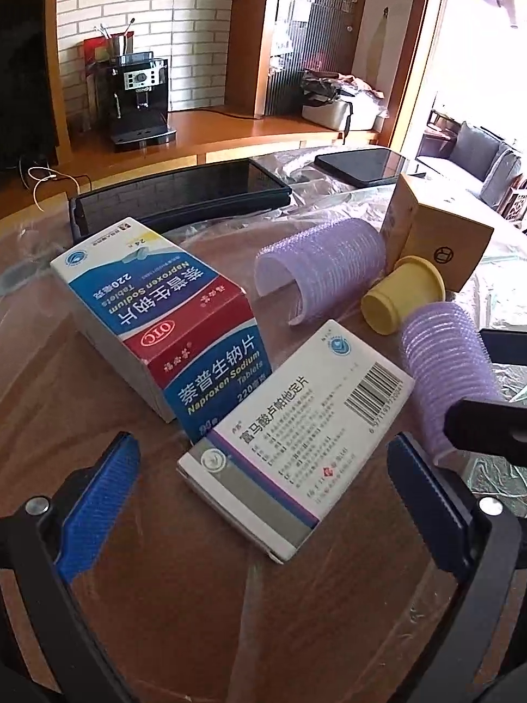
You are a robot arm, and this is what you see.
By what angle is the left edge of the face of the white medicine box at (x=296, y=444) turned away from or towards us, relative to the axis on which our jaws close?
7 deg towards us
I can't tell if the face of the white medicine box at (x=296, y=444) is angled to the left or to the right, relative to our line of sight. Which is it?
To the right
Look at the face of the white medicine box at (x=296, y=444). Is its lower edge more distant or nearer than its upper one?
Nearer
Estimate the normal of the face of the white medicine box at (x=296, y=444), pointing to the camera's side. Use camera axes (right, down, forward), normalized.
[0.13, -0.56, -0.82]
